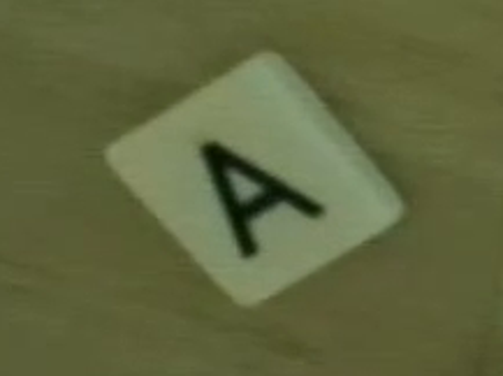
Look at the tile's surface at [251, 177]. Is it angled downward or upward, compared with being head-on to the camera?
Down
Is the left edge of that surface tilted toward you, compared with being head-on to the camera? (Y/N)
N
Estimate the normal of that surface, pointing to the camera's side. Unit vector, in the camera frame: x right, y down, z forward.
[-0.44, 0.34, -0.83]
